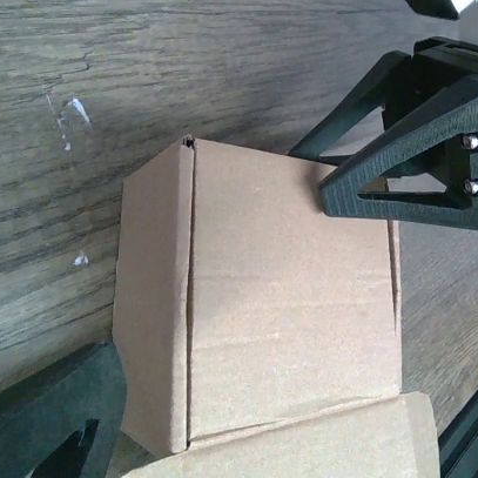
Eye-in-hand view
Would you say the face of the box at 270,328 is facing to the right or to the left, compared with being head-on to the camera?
right
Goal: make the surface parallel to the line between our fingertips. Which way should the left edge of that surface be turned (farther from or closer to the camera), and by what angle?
turn it 41 deg farther from the camera
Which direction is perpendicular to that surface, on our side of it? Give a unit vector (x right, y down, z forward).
x=0.50, y=-0.12, z=-0.86
